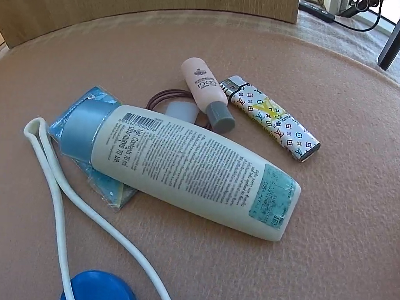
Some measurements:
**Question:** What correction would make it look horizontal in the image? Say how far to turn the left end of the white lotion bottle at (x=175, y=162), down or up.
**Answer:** Turn it down by 22 deg.

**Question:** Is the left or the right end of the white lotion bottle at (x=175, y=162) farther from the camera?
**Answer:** Left.

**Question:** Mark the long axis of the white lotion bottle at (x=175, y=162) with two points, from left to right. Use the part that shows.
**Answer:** (x=53, y=121) and (x=291, y=218)

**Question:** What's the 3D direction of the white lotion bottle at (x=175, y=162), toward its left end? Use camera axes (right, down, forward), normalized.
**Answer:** (-0.91, -0.38, 0.17)

